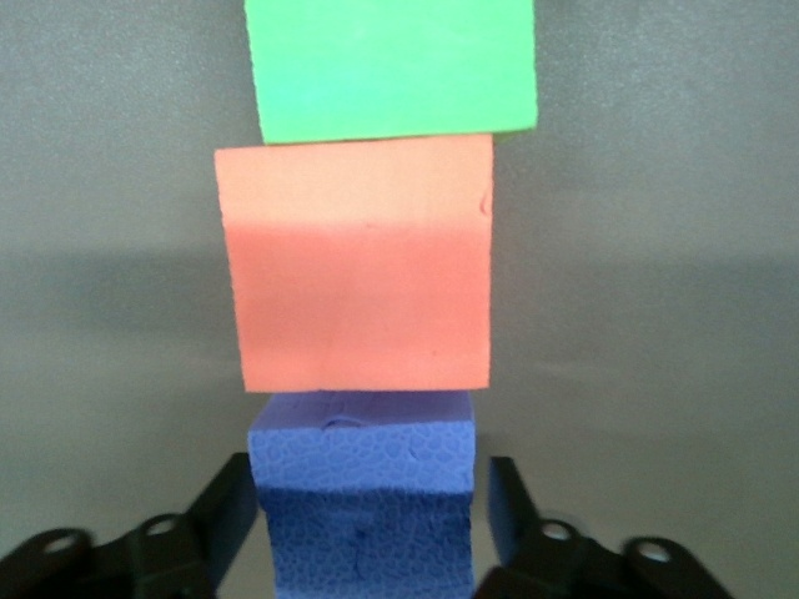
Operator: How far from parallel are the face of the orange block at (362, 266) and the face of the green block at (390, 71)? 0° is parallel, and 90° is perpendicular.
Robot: 2 degrees
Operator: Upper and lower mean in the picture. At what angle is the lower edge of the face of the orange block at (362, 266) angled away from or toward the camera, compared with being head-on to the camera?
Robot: Away by 9 degrees
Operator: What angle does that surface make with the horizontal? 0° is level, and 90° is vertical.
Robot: 2 degrees
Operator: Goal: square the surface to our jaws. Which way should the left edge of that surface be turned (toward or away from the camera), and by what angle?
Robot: Turn it toward the camera by 3 degrees
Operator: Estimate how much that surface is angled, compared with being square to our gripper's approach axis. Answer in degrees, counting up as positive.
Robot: -8
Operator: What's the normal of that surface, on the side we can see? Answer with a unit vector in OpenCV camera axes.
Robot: [-0.06, 0.21, -0.97]
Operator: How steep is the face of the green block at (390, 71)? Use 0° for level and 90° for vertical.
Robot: 3 degrees
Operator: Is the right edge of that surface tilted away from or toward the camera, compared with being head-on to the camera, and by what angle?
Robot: Toward by 3 degrees
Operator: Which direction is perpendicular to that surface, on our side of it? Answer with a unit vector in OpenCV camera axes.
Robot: [-0.04, 0.20, -0.98]
